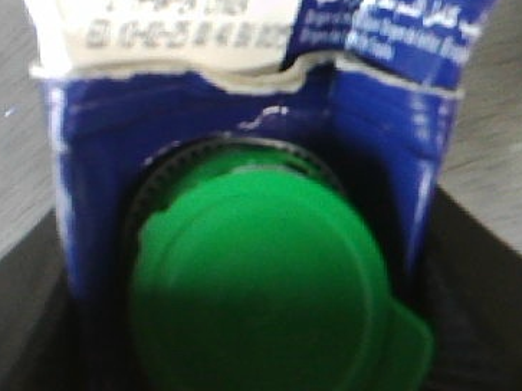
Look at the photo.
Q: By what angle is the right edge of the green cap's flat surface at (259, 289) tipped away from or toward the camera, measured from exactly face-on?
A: Away from the camera by 2 deg.
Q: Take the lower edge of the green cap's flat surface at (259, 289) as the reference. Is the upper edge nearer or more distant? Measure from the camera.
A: Nearer.
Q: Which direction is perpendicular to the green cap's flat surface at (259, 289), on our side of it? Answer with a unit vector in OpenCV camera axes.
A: x=0.04, y=0.23, z=-0.97
